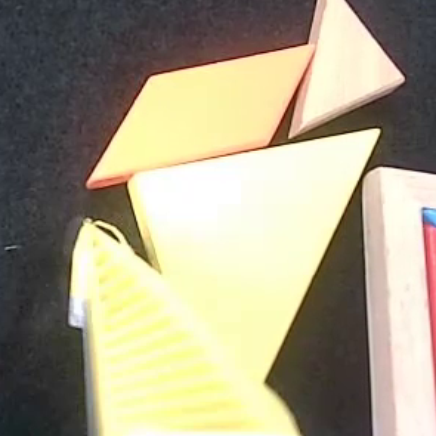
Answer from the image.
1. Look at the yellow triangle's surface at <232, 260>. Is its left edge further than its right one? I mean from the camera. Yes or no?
no
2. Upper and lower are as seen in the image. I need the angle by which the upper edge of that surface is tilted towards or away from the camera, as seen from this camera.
away by 12 degrees
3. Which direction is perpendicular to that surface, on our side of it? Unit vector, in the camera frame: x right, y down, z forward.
x=0.35, y=-0.26, z=-0.90
